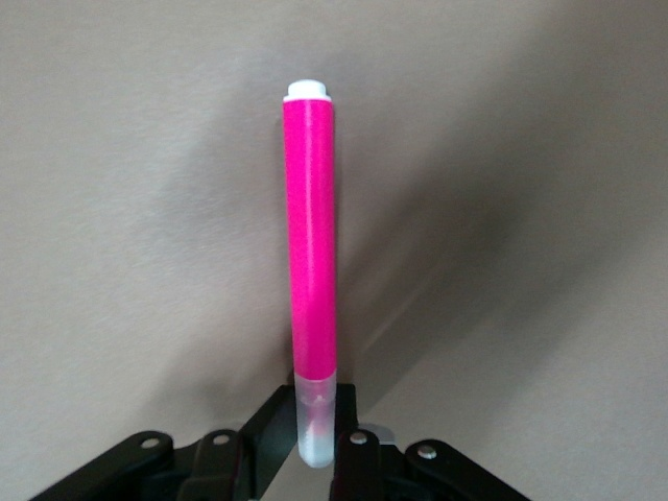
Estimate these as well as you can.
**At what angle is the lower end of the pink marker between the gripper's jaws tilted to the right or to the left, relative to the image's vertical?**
1 degree right

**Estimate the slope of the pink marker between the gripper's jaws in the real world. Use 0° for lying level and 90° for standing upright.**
3 degrees

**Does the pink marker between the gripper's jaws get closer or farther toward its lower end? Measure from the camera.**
Farther

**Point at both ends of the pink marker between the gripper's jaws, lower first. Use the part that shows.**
316,467 and 308,80

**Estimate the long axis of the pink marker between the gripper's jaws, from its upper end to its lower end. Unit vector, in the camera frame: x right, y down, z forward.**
x=0.00, y=0.97, z=0.25

